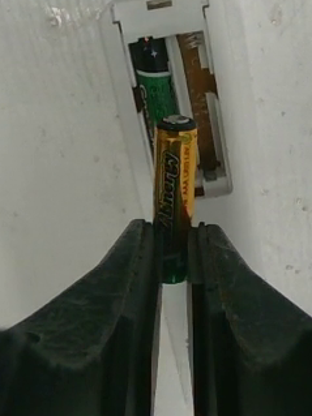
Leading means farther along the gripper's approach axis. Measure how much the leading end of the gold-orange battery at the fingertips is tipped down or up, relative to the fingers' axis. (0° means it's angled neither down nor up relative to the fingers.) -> 58 degrees up
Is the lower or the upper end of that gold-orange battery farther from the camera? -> the lower end
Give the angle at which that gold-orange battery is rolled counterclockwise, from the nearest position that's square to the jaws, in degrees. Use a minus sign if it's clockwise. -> -2
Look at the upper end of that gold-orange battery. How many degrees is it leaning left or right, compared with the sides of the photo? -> 2 degrees right
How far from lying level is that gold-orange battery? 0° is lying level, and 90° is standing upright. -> 4 degrees
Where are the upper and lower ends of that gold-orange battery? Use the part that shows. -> (x=176, y=115) and (x=170, y=283)
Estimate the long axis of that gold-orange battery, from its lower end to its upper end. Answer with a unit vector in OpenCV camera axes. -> (0.02, -0.92, -0.38)
